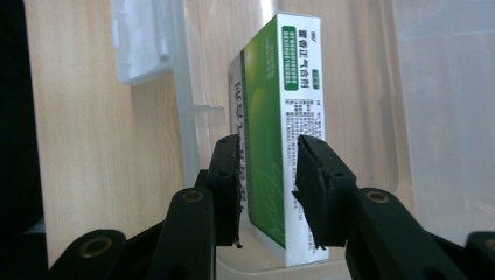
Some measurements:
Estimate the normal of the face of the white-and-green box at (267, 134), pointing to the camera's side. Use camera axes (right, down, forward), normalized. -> x=-0.94, y=0.03, z=-0.35
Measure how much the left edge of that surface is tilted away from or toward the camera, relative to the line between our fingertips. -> Away by 70°.
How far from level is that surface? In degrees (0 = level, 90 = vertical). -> 73°.
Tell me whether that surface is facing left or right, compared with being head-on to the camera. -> Left.
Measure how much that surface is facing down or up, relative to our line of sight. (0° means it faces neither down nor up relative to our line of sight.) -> Down by 3°.
